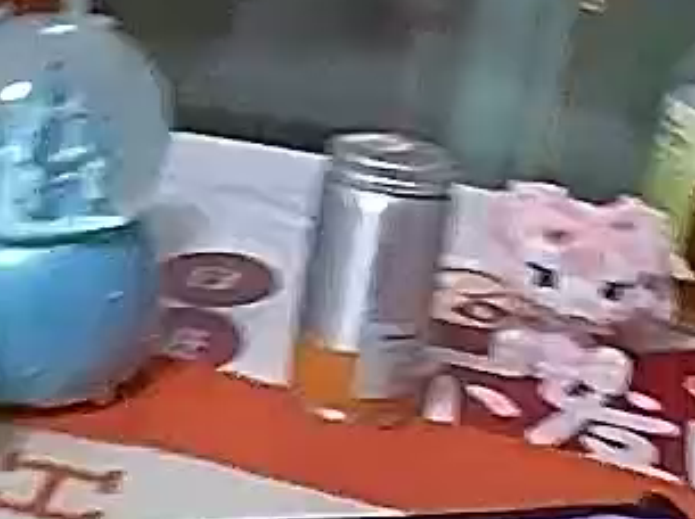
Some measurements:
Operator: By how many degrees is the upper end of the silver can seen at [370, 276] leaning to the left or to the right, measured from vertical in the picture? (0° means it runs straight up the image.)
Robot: right by 7 degrees
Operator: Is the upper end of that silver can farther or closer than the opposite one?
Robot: closer
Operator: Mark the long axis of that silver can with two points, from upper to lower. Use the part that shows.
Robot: [388, 133] and [352, 419]
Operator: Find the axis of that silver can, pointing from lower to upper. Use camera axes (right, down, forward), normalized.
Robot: [0.11, -0.95, -0.28]
